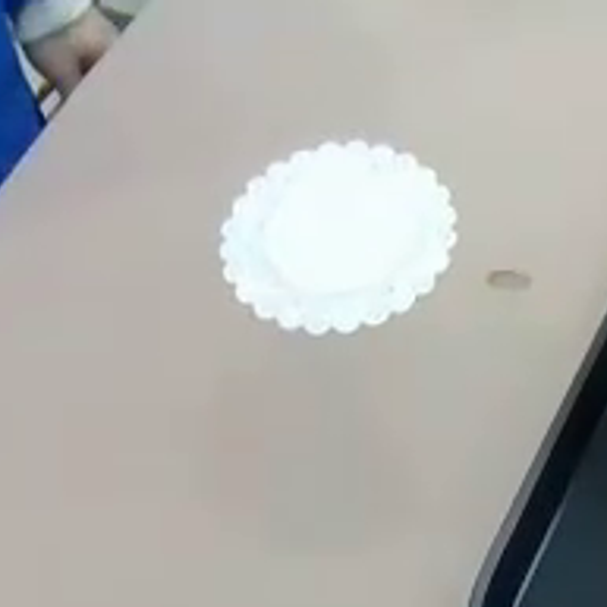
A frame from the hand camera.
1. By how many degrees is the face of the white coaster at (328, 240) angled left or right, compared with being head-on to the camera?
9° left
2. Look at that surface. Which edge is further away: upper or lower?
Upper
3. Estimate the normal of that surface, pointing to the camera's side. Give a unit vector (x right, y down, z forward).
(-0.15, -0.53, -0.83)
